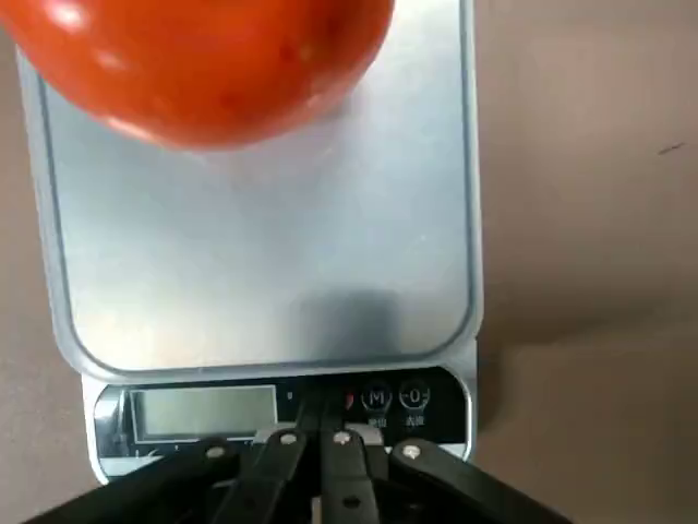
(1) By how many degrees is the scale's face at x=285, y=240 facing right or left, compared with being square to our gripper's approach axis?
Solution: 3 deg right
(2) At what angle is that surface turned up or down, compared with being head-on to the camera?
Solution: 1 deg down
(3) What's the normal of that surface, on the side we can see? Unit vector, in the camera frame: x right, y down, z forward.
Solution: [0.03, 0.07, -1.00]
